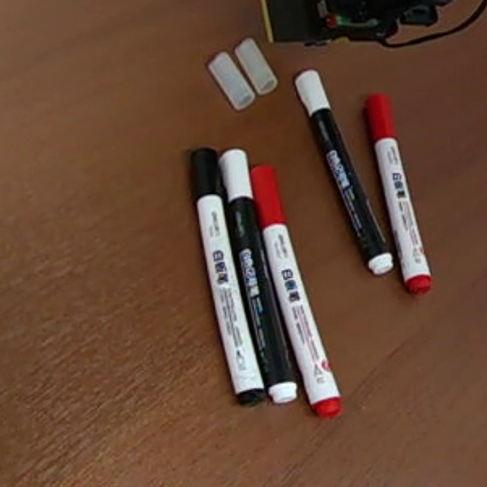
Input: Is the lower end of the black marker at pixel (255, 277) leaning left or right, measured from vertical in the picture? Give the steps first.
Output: Ends: lower (287, 402); upper (232, 149)
Result: right
